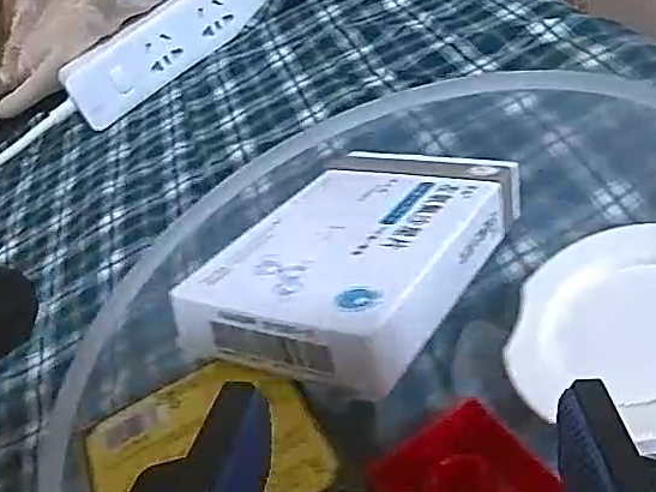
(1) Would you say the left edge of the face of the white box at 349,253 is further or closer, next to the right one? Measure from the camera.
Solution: further
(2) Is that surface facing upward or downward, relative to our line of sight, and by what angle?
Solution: 60 deg up
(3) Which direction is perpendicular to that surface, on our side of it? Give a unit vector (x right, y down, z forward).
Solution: x=-0.18, y=-0.86, z=-0.47
